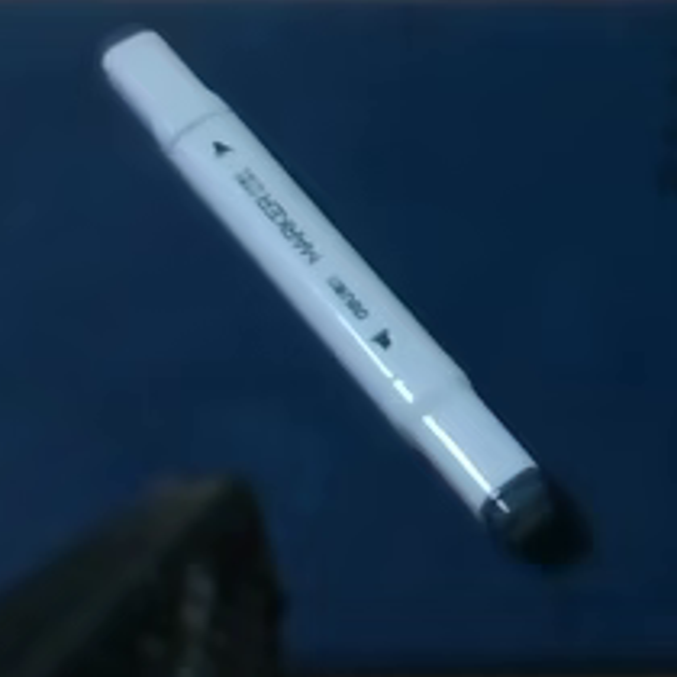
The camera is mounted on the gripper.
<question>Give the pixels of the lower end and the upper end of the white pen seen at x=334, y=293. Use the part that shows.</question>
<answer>x=539, y=535 and x=119, y=40</answer>
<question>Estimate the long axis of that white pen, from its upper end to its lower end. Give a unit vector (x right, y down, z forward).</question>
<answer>(0.52, 0.65, -0.55)</answer>
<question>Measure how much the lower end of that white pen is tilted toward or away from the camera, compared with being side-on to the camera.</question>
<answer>35° toward.</answer>
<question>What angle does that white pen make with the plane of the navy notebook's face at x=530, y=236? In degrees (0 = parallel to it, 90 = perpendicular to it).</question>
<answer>0°.</answer>
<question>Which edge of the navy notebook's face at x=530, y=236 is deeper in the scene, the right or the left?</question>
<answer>Left.</answer>
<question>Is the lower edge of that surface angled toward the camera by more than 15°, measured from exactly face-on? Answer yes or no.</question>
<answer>Yes.</answer>
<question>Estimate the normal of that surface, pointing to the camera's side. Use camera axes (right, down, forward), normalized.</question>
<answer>(-0.25, -0.49, -0.83)</answer>
